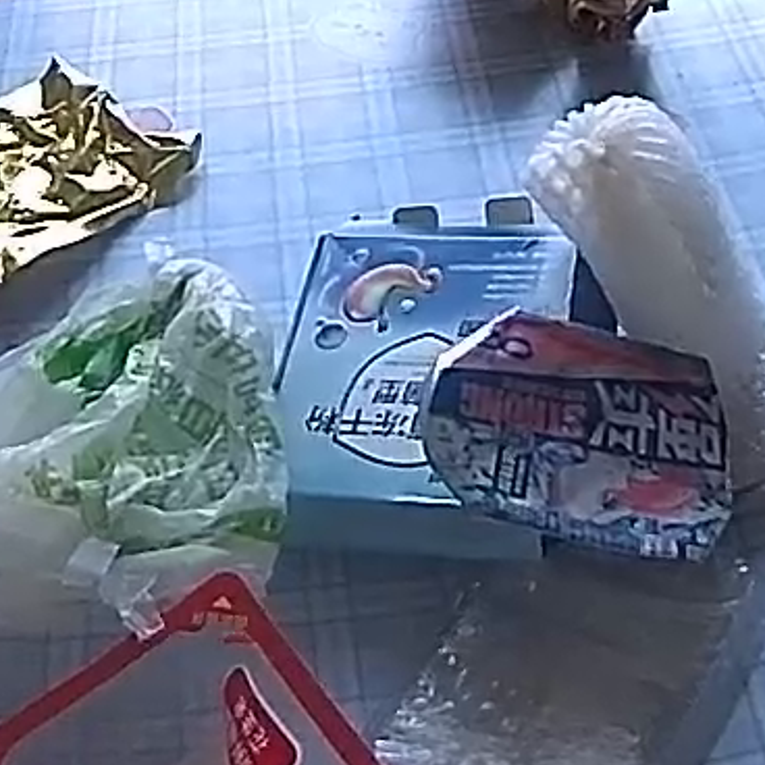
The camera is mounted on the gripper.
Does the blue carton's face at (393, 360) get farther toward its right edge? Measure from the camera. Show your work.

Normal (right, down, forward): (-0.19, -0.57, -0.80)
Result: no

